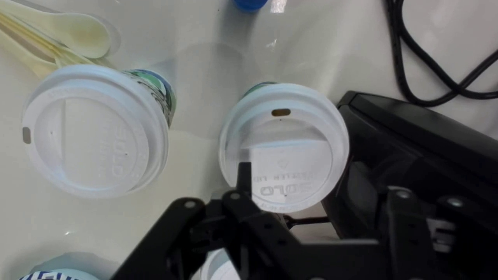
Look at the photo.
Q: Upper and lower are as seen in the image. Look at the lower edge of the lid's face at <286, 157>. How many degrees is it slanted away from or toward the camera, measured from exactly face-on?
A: 26° away.
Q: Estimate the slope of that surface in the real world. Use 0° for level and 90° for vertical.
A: 3°.
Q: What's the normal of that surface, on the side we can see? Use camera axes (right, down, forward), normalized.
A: x=-0.02, y=0.38, z=-0.93
